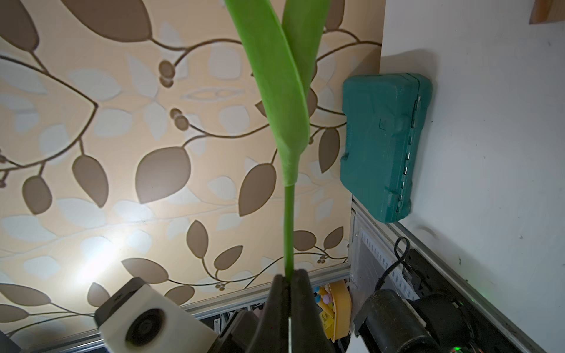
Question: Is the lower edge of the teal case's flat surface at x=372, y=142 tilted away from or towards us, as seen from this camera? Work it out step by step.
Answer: Normal (right, down, forward): (-0.97, 0.19, -0.14)
Result: Away from us

